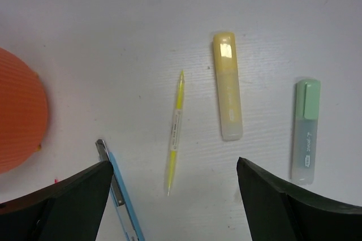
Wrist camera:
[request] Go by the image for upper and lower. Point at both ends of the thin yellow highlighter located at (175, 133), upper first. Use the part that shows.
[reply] (183, 71) and (167, 195)
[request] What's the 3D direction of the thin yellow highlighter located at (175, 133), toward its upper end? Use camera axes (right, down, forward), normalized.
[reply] x=0.13, y=-0.99, z=0.02
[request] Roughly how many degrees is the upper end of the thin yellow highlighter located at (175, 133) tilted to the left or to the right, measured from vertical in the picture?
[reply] right by 7 deg
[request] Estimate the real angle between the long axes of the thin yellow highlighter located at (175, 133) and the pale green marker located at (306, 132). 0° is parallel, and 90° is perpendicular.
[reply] 6 deg
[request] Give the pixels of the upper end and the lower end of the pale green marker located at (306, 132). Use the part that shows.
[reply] (309, 79) and (303, 185)
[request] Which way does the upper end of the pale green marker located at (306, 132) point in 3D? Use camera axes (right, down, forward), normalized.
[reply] x=0.02, y=-1.00, z=0.01
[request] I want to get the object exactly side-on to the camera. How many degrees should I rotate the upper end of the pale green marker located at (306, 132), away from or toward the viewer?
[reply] turn it away from the viewer by 2 deg
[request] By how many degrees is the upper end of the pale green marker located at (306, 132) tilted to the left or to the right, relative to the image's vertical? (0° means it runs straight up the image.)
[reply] right by 3 deg
